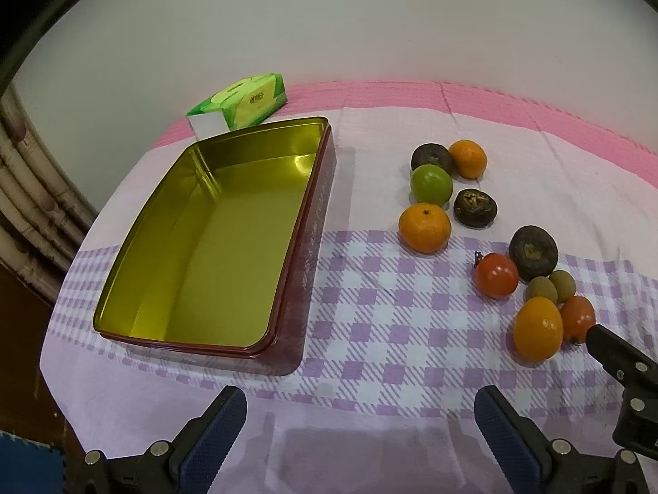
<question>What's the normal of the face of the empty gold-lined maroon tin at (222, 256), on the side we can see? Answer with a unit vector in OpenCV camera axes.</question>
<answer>(-0.16, -0.60, -0.78)</answer>
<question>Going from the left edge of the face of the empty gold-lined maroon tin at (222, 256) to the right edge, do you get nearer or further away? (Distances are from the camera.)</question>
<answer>Nearer.</answer>
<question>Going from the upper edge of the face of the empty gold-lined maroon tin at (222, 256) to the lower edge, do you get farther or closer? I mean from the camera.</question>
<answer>Closer.</answer>
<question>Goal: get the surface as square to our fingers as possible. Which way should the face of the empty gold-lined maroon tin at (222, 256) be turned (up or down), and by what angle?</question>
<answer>Turn it down by 40 deg.</answer>
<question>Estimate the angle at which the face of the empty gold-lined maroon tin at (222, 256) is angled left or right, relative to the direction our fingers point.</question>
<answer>Left by 6 deg.</answer>
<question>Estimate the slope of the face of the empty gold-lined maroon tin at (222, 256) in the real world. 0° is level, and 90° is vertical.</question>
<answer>1 deg.</answer>
